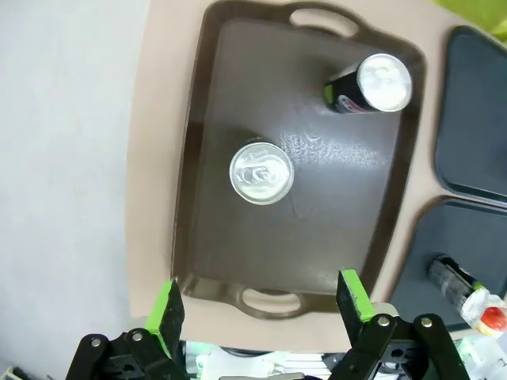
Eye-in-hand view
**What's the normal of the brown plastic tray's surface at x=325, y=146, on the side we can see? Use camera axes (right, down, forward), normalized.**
[0.00, 0.23, -0.97]

